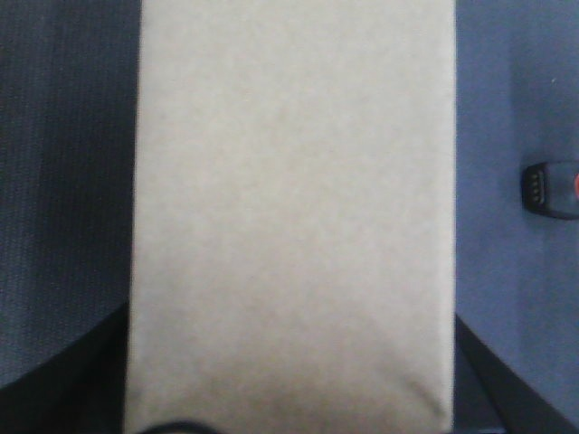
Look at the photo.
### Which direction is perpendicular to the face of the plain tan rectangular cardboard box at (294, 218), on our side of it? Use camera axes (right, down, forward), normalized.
x=-0.01, y=-0.05, z=-1.00

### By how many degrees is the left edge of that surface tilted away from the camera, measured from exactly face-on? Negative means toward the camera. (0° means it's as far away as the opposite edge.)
0

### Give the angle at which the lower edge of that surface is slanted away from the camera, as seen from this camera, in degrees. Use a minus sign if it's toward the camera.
-3

